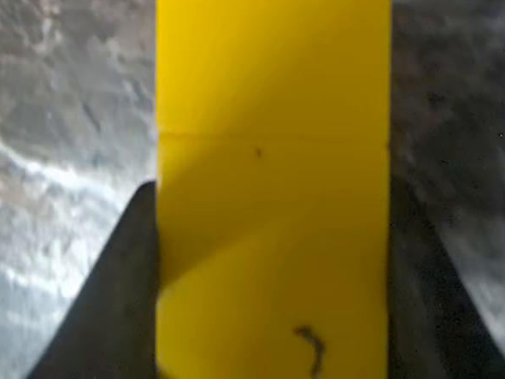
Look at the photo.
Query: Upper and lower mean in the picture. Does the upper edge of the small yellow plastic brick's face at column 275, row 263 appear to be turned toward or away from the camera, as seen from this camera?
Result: Toward.
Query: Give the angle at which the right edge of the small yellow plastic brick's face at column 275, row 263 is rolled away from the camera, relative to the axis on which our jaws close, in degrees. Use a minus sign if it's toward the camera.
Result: -4
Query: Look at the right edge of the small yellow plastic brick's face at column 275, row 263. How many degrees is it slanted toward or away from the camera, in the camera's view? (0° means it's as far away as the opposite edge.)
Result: 4° toward.
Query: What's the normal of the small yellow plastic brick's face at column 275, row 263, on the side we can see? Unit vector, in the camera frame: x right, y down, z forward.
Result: (-0.10, 0.46, -0.88)
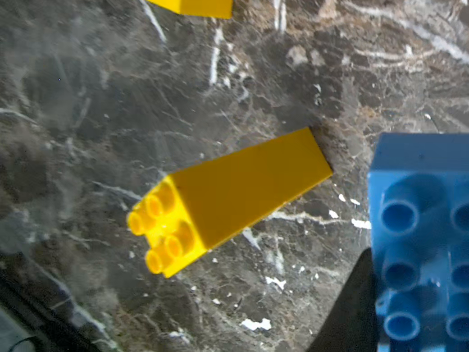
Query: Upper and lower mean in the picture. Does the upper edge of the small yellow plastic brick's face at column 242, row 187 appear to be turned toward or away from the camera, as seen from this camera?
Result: Away.
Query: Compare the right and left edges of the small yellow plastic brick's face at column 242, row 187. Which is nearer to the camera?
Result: Left.
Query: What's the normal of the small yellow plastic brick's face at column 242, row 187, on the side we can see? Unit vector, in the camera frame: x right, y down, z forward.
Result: (0.45, -0.38, -0.81)
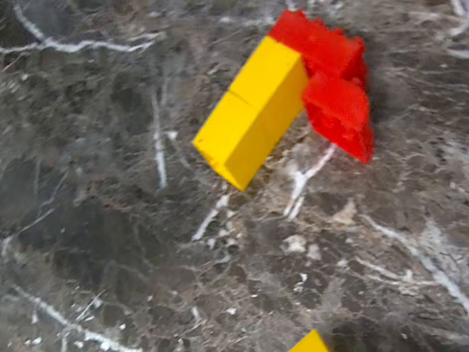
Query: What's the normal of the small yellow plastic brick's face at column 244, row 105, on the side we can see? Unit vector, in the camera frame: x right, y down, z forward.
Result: (-0.42, -0.49, -0.76)
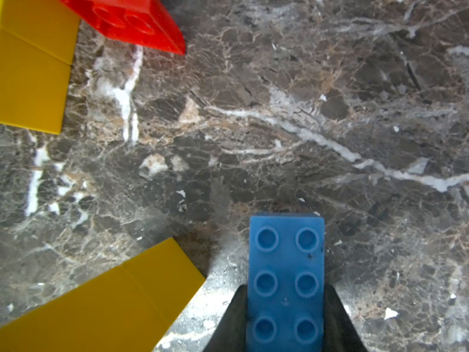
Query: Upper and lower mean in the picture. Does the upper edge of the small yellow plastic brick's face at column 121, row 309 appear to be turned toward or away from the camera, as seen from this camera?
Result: Away.
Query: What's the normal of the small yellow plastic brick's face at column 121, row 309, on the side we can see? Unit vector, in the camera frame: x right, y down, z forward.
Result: (0.75, -0.65, -0.17)
